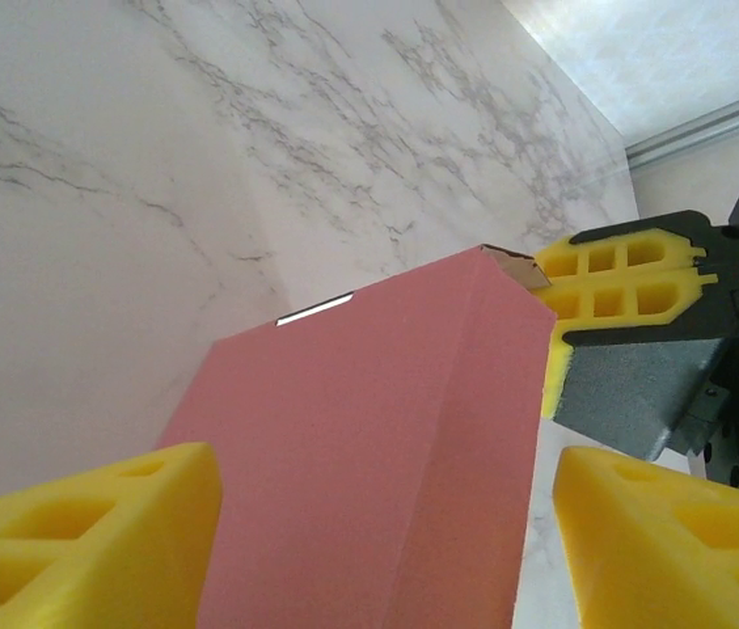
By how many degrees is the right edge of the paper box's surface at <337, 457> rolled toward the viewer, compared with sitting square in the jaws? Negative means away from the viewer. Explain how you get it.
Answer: Normal (right, down, forward): x=-0.65, y=-0.57, z=-0.50
Line between the fingertips: x=1.00, y=0.01, z=-0.04
Result: 40
